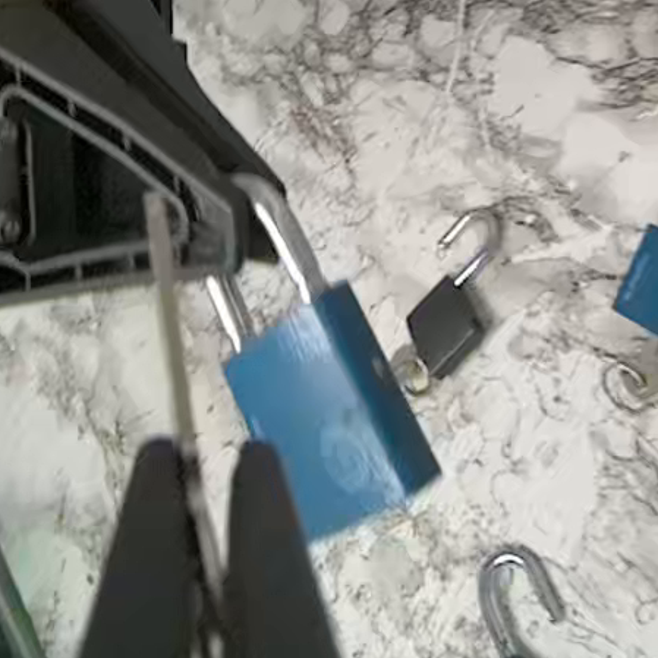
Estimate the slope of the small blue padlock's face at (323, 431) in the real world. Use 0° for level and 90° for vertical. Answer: 31 deg
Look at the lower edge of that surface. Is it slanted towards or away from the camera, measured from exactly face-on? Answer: away
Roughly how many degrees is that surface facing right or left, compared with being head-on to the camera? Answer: 37 deg left
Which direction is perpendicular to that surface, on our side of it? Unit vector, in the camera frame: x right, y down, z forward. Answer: x=-0.57, y=0.25, z=-0.78
